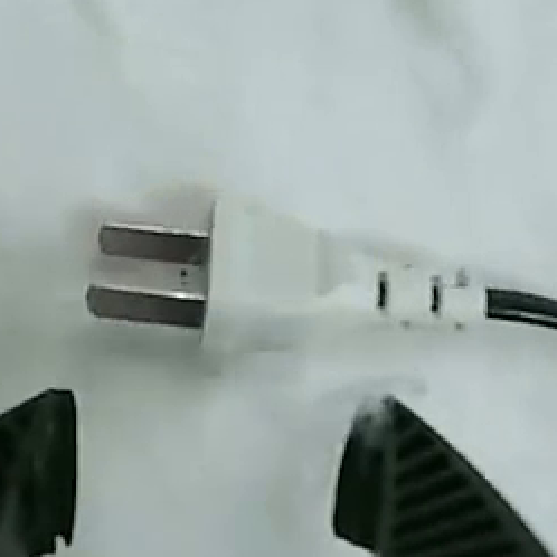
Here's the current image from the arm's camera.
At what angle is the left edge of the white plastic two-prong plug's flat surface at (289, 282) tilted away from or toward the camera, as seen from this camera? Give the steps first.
Normal (right, down, forward): (0.00, 0.31, -0.95)
Result: 0 deg
